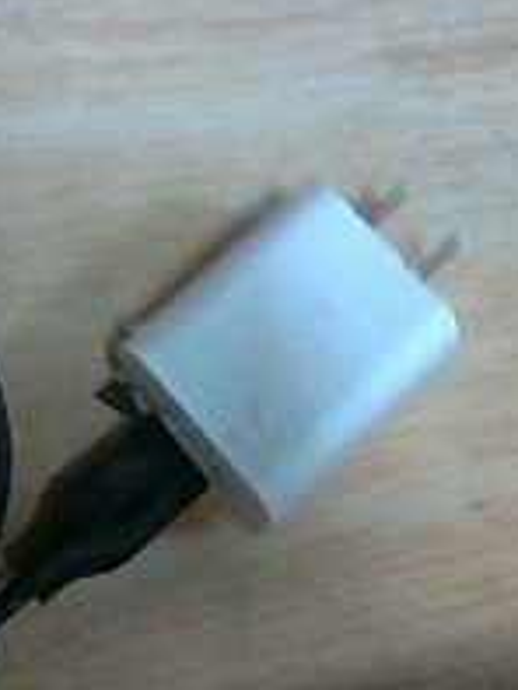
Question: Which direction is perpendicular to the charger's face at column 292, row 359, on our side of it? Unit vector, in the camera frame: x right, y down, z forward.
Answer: (0.27, -0.31, -0.91)

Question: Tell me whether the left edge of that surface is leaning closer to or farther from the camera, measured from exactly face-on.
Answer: closer

